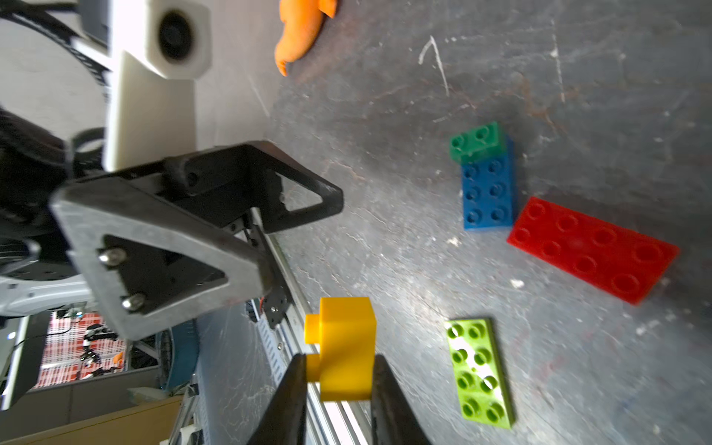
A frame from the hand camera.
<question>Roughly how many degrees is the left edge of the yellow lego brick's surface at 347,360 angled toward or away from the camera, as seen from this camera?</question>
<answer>toward by 2 degrees</answer>
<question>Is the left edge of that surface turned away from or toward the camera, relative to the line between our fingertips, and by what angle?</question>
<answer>toward by 1 degree</answer>
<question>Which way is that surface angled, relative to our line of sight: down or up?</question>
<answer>down</answer>
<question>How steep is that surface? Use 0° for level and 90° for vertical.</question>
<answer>52 degrees</answer>
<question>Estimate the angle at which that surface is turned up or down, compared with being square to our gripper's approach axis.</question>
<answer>up by 19 degrees</answer>
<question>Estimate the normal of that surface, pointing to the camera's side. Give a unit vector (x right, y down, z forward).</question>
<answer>[0.06, 0.14, -0.99]</answer>
